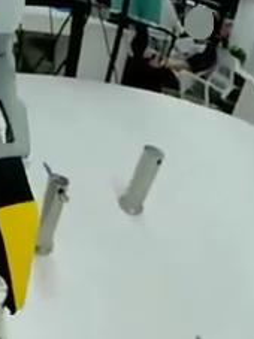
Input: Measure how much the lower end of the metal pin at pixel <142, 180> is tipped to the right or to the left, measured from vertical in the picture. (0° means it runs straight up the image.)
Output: left by 24 degrees
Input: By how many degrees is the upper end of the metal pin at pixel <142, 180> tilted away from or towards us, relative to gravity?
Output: away by 1 degree
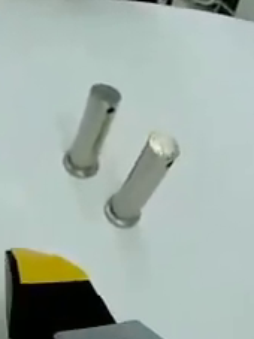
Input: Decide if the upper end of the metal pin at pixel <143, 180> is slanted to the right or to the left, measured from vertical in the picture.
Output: right
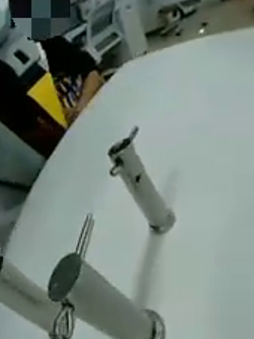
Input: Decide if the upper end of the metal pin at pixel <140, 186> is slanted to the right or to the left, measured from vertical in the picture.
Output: left
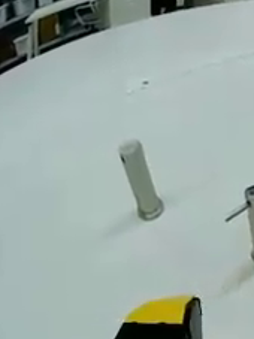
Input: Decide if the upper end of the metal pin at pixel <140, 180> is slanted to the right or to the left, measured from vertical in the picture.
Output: left
